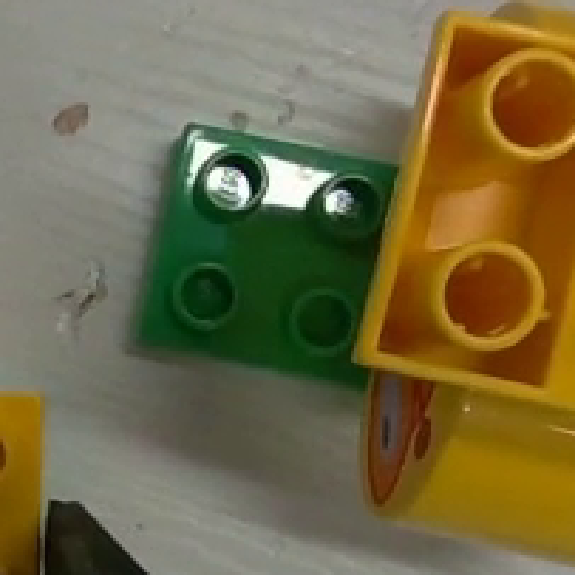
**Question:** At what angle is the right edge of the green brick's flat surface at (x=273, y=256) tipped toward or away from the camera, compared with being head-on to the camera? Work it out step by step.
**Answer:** Normal (right, down, forward): [0.08, -0.07, -0.99]
Result: 4 deg away from the camera

